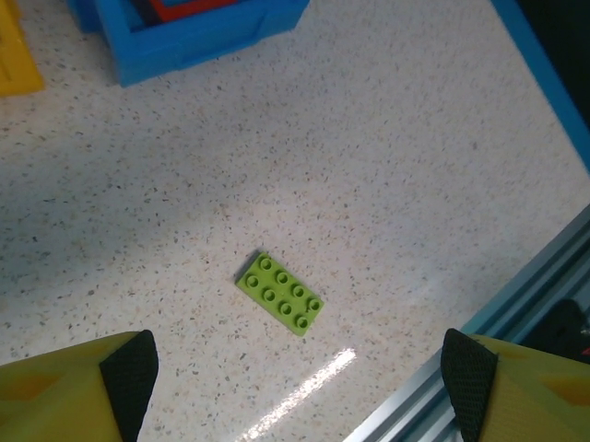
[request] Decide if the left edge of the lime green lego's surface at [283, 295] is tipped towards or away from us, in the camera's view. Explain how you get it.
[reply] Normal (right, down, forward): (0.35, -0.22, -0.91)
Result: Towards
